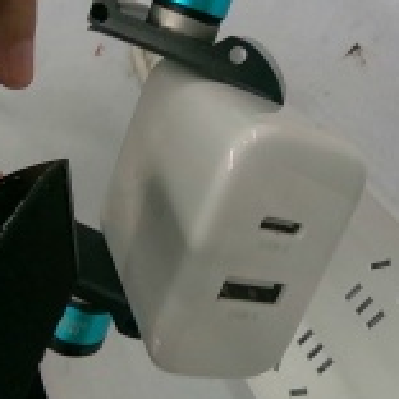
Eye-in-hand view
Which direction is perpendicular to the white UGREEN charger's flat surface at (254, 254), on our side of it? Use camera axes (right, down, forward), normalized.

[0.21, 0.43, -0.88]

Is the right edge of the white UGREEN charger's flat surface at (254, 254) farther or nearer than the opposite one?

farther

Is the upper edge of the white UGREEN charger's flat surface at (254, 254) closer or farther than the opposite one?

closer

